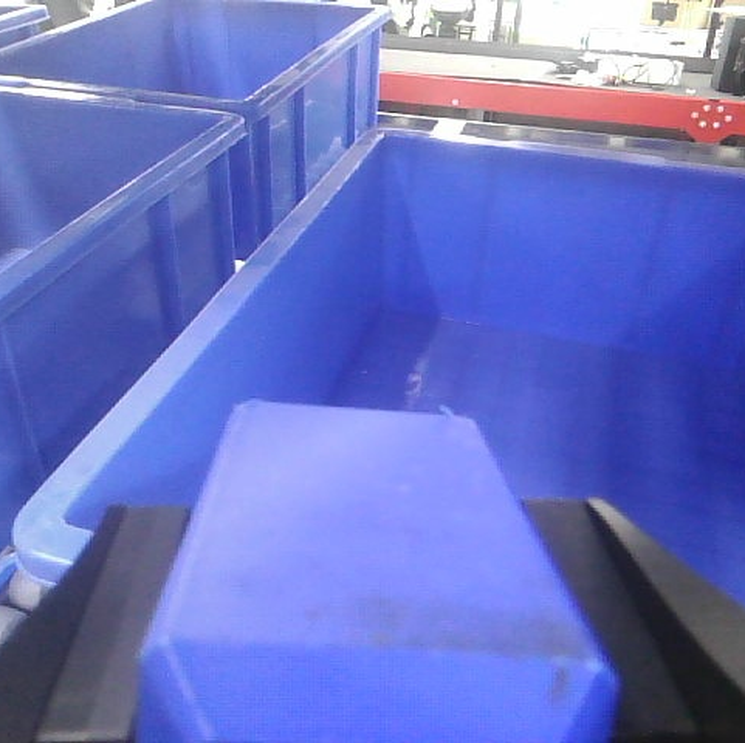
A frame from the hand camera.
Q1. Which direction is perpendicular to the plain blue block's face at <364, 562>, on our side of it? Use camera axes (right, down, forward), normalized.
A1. x=0.06, y=-0.92, z=-0.38

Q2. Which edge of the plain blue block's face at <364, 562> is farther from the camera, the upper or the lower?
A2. upper

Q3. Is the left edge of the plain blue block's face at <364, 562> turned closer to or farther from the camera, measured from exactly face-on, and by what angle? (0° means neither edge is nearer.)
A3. closer by 5 deg

